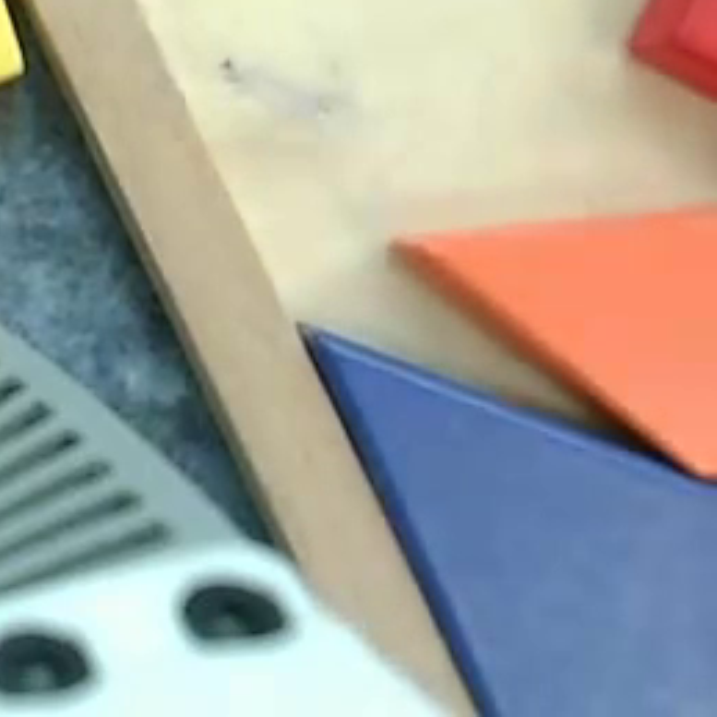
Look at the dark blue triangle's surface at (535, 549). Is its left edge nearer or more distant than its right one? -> Nearer.
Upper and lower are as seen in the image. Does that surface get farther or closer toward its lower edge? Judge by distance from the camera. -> Farther.
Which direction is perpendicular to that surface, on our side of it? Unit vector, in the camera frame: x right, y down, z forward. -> x=0.34, y=0.11, z=-0.93
